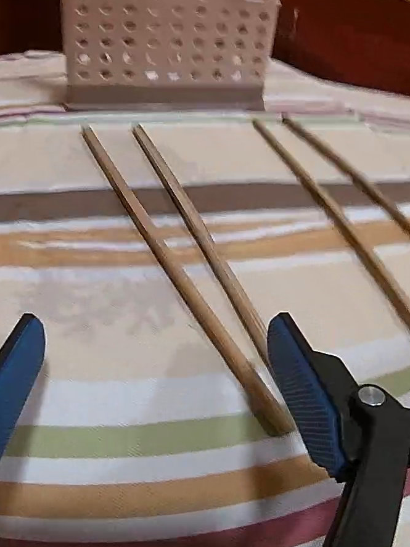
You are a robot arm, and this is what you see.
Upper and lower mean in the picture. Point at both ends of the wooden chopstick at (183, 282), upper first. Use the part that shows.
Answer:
(81, 127) and (285, 435)
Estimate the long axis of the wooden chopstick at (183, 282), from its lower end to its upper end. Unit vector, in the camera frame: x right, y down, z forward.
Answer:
[-0.49, -0.68, 0.54]
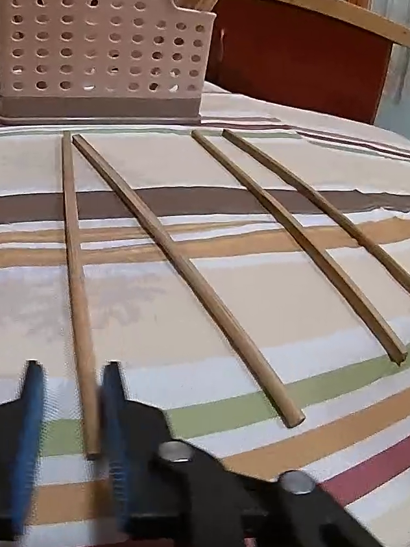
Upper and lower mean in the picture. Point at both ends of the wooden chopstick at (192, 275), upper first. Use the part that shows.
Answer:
(74, 134) and (297, 424)
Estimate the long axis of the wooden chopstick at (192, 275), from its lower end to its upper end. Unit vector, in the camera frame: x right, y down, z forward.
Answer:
[-0.53, -0.64, 0.55]
